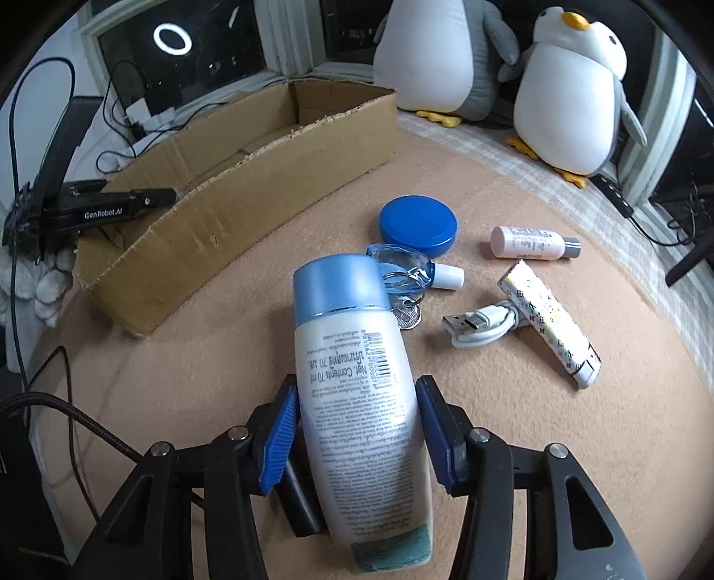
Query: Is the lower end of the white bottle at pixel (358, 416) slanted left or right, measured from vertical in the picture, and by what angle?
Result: 9° right.
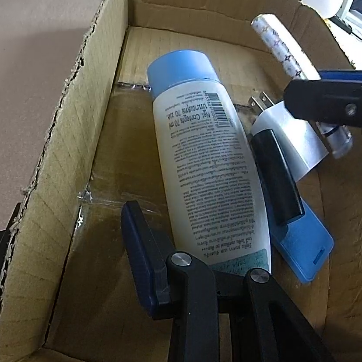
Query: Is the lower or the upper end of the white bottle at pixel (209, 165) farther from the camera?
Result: Upper.
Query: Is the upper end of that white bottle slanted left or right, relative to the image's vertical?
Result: Left.
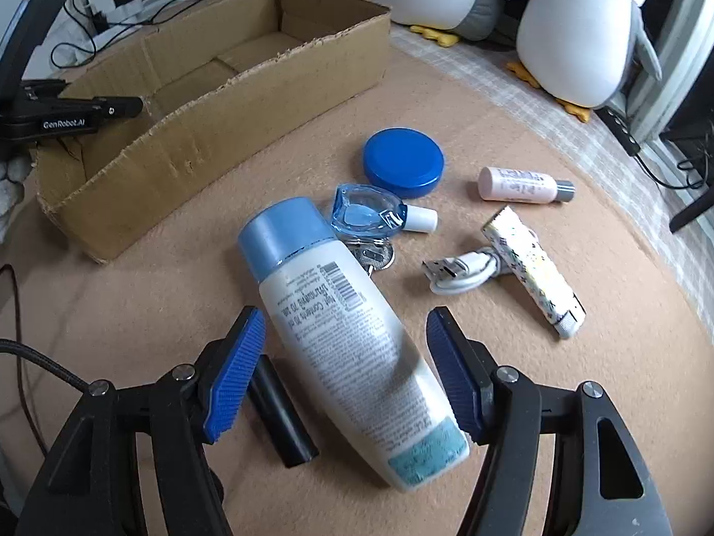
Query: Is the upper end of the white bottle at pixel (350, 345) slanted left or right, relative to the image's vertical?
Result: Left.
